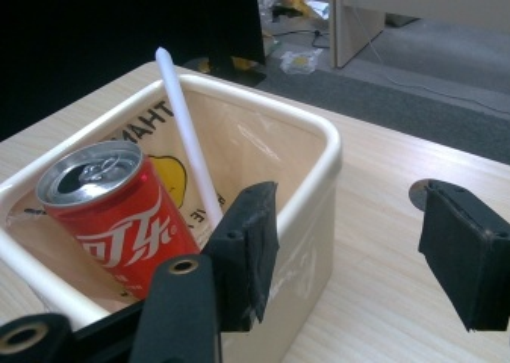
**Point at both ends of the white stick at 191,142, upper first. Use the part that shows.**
159,47 and 219,227

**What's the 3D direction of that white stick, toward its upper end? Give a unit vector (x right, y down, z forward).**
x=-0.31, y=-0.95, z=0.04

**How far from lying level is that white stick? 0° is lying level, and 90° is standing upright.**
42 degrees

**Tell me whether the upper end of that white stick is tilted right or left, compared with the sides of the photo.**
left

